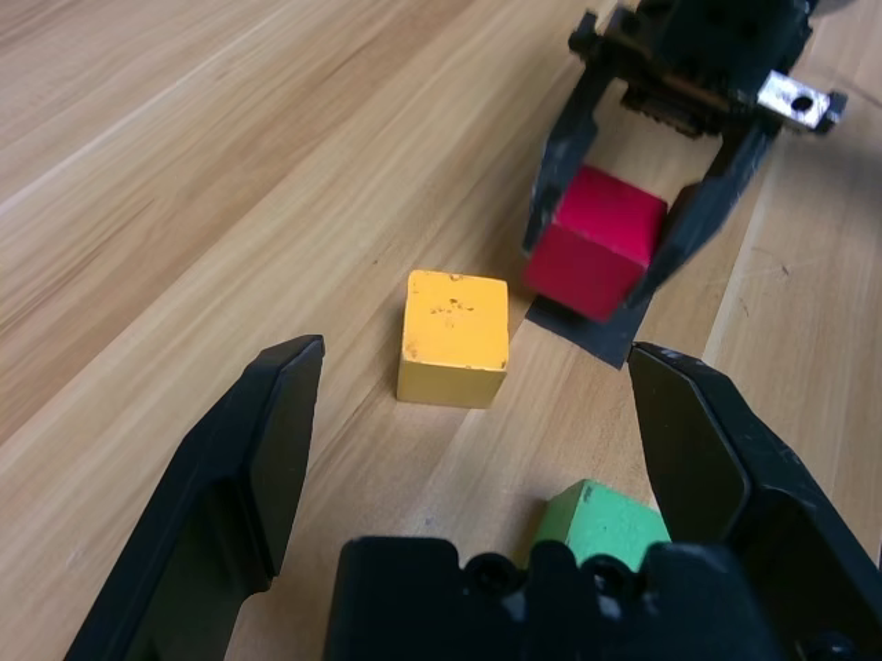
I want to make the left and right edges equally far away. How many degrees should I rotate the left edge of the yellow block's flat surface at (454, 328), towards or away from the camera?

turn it away from the camera by 9 degrees

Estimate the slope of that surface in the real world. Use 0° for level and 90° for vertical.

1 degree

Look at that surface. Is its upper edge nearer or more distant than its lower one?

more distant

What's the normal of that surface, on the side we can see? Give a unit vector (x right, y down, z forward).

(0.12, -0.47, -0.88)

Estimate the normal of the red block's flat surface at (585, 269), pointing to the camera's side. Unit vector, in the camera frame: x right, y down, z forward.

(-0.46, 0.72, -0.53)

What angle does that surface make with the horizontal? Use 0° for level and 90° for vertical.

87 degrees

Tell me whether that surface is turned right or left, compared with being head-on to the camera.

left

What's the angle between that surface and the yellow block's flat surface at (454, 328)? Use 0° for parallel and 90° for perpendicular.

86 degrees

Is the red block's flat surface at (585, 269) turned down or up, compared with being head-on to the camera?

down

